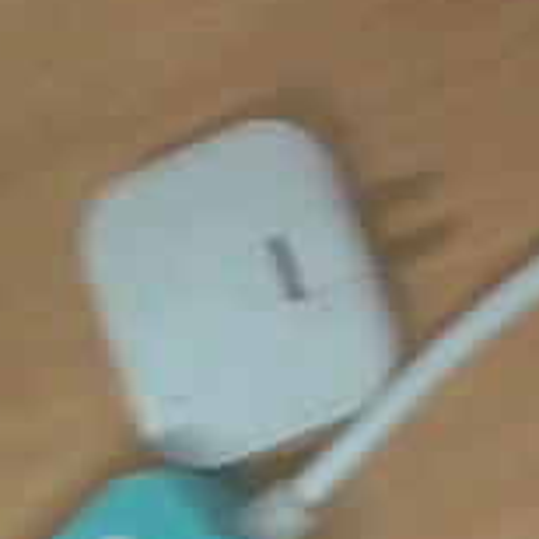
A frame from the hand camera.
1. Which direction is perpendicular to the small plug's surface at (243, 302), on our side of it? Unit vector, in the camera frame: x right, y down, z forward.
(-0.27, -0.12, -0.95)
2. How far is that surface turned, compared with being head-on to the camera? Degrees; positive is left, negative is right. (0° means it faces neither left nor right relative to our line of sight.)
17
